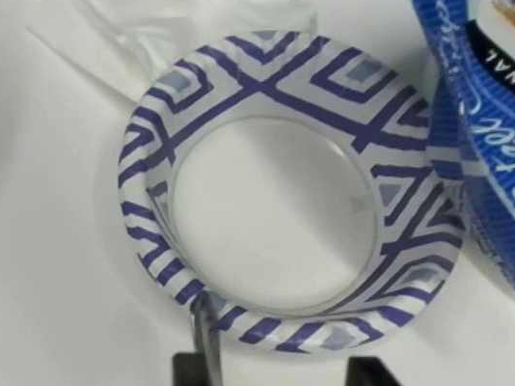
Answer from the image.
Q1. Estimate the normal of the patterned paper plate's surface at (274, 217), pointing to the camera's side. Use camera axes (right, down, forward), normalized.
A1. x=0.24, y=-0.46, z=-0.86

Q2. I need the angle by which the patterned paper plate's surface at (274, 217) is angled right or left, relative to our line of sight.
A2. Right by 17 degrees.

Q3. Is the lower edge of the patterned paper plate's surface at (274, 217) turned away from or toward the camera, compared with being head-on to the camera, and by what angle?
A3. Toward the camera by 26 degrees.

